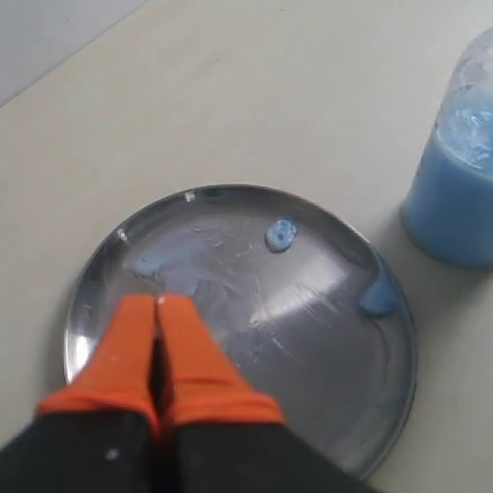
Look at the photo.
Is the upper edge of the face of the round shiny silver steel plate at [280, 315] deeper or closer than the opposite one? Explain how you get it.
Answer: Normal (right, down, forward): (-0.01, -0.50, -0.87)
Result: Deeper
